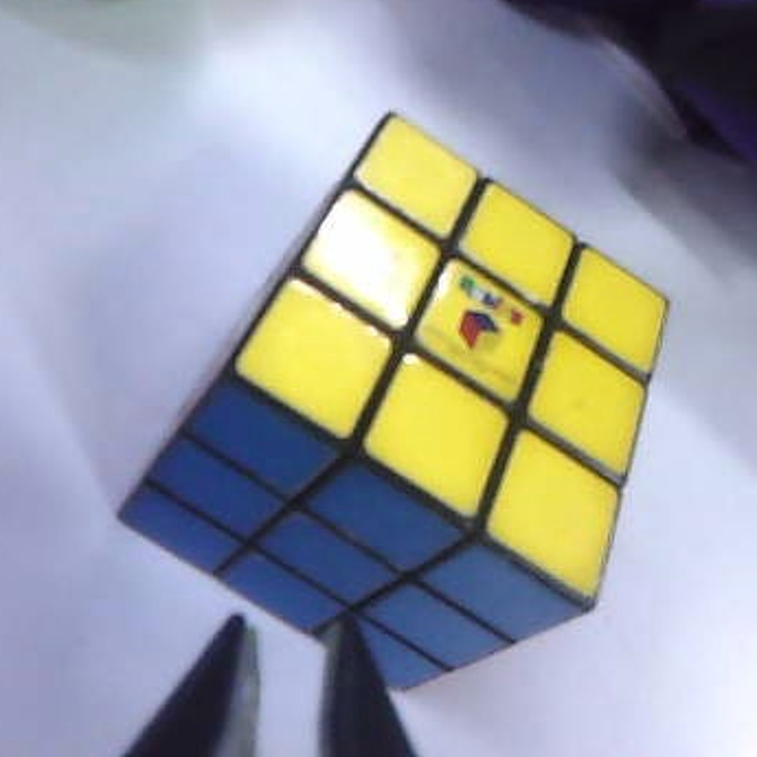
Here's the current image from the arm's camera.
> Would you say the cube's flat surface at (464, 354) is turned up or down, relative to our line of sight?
Up
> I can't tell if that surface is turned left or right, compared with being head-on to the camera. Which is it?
Right
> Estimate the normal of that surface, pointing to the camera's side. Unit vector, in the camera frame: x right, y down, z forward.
[0.38, -0.34, -0.86]
